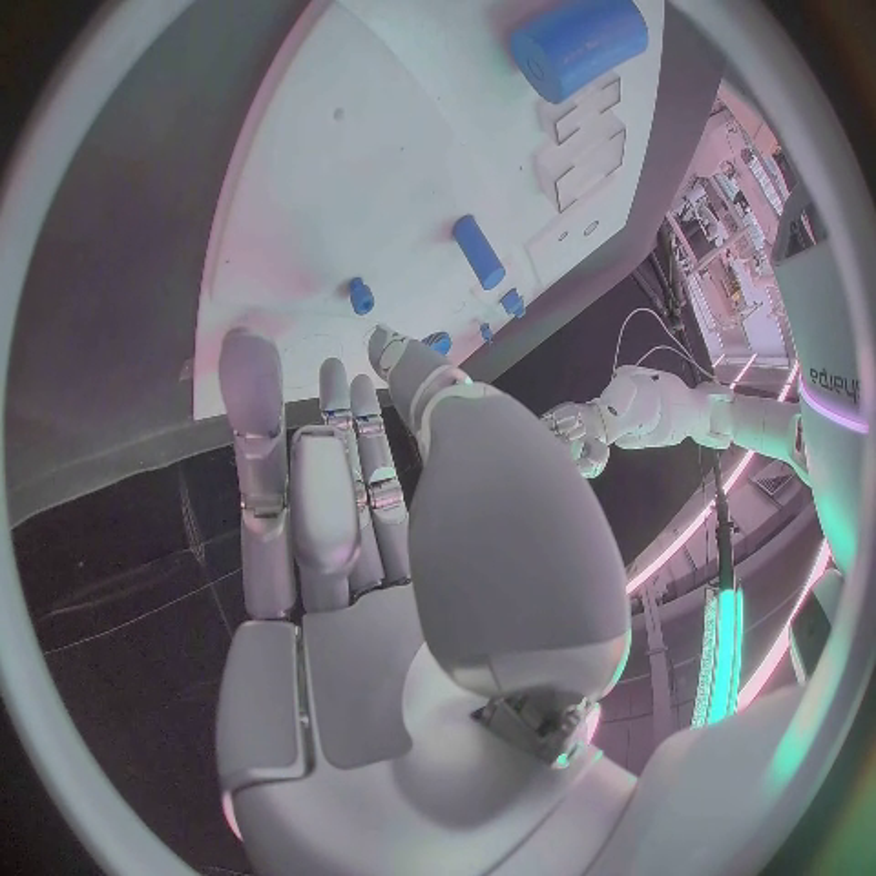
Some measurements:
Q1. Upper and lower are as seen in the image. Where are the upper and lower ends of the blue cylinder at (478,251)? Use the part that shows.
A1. (459,220) and (496,283)

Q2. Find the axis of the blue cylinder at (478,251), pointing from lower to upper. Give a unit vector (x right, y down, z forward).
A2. x=-0.41, y=-0.90, z=0.17

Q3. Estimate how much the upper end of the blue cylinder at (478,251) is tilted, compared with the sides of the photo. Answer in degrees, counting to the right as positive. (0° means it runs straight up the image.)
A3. -31

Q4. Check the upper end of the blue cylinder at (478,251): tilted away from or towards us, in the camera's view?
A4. Away from us

